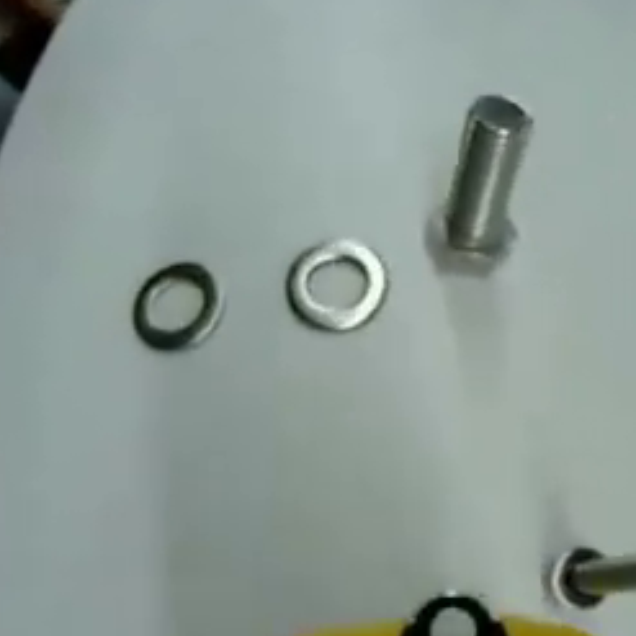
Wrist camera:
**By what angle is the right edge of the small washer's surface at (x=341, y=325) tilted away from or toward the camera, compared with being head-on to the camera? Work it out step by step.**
Normal (right, down, forward): x=-0.10, y=-0.45, z=-0.89
Result: 4° toward

